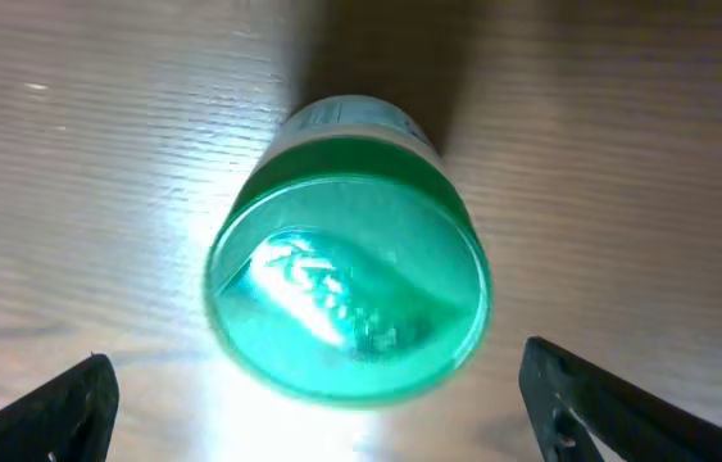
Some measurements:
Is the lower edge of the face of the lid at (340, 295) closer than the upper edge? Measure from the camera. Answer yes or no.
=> No
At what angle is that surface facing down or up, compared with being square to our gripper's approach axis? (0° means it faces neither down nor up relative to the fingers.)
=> Up by 10 degrees
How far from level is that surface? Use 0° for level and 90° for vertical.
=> 13 degrees
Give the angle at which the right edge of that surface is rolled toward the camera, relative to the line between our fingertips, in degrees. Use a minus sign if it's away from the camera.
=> 4
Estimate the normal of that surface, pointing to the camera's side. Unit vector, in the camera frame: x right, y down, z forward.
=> (0.04, 0.25, -0.97)
